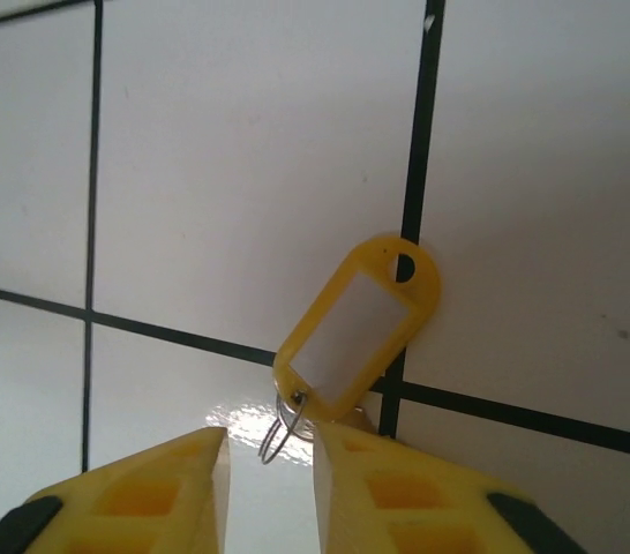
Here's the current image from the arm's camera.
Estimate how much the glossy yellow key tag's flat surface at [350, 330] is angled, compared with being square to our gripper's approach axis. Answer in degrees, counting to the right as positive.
-31
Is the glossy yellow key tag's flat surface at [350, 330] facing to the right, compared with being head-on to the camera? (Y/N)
N
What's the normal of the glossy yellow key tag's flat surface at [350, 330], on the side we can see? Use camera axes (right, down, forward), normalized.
x=-0.38, y=0.03, z=-0.92
